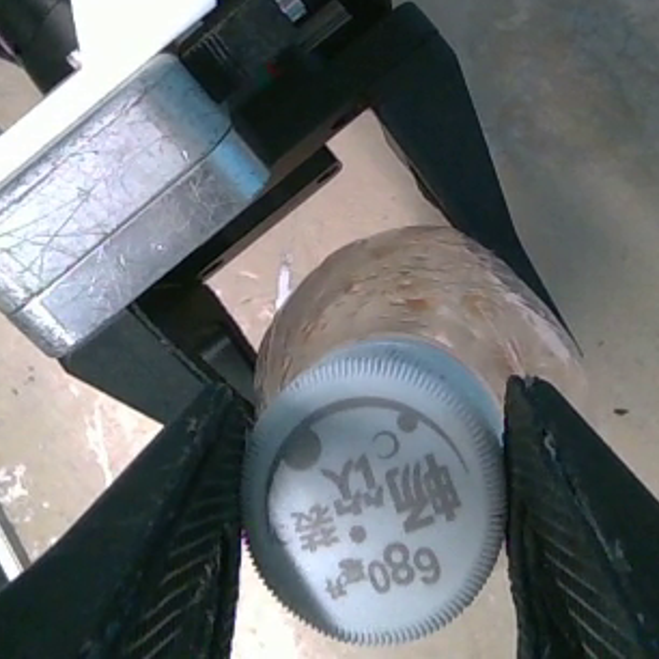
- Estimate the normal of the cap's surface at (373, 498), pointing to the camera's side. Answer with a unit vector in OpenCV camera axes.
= (-0.07, 0.19, -0.98)
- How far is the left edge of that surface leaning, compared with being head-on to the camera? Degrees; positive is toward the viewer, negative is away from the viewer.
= -1
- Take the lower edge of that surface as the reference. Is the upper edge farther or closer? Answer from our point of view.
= closer
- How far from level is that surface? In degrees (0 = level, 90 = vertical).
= 12 degrees
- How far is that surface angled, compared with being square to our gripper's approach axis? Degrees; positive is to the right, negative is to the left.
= -1
